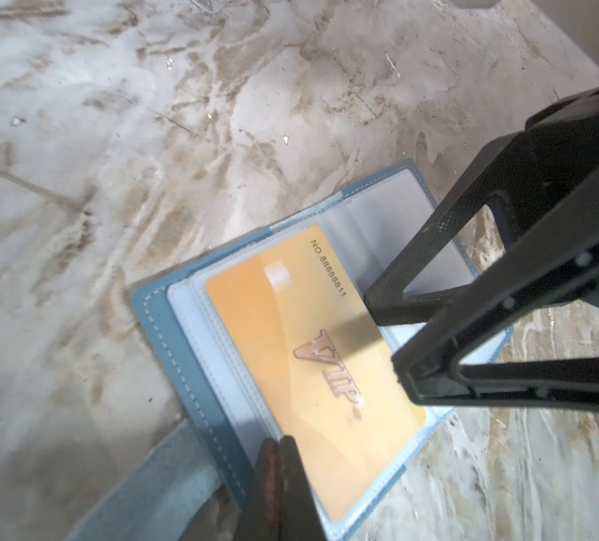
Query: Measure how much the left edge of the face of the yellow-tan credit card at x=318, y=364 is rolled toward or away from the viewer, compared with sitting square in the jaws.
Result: 19 degrees toward
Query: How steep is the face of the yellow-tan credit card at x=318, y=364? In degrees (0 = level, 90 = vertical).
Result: 2 degrees
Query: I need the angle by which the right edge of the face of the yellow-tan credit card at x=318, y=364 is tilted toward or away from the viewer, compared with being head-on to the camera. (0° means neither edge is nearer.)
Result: 27 degrees away
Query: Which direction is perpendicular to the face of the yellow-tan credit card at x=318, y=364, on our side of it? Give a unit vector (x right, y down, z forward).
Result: x=0.40, y=-0.31, z=-0.86
